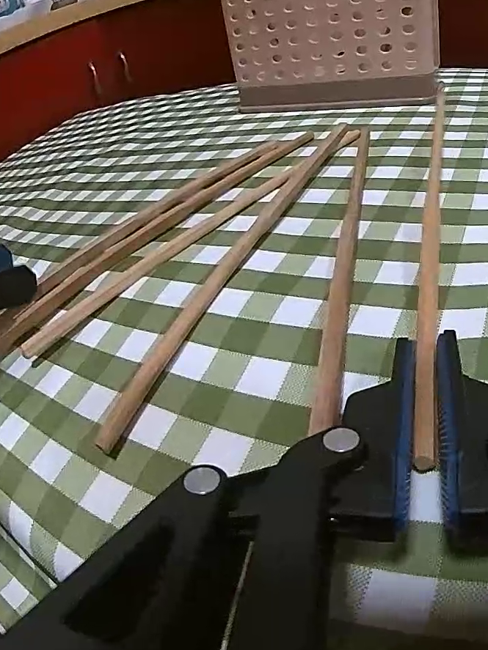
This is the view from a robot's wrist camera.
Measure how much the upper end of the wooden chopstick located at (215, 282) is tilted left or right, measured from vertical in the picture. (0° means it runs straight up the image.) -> 38 deg right.
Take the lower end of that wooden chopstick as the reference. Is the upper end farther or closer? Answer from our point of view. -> Farther.
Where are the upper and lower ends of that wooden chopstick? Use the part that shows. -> (350, 125) and (99, 448)
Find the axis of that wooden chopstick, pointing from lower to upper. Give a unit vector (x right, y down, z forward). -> (0.45, -0.68, 0.57)
